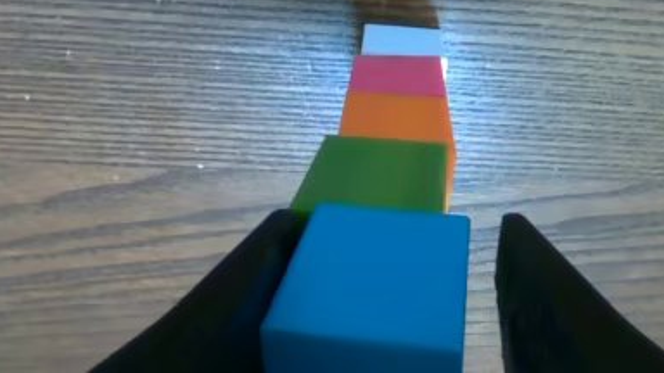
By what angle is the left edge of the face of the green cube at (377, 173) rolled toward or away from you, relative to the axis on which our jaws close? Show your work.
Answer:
Normal (right, down, forward): (-0.02, -0.77, -0.64)
Line between the fingertips: (0.99, 0.04, -0.11)
Result: 1° toward
